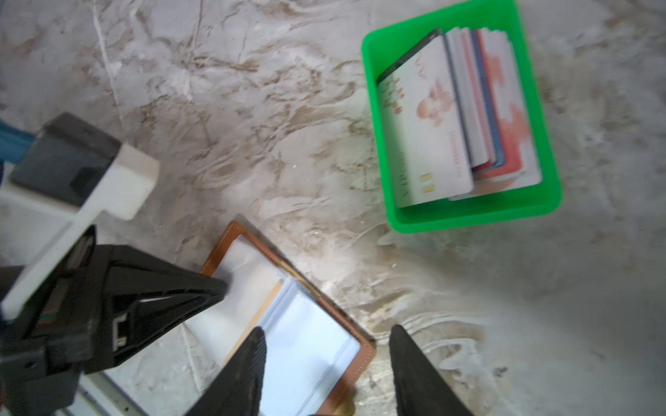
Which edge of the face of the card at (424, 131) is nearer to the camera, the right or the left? right
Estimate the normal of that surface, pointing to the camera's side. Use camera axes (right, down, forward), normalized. [-0.76, 0.02, -0.65]
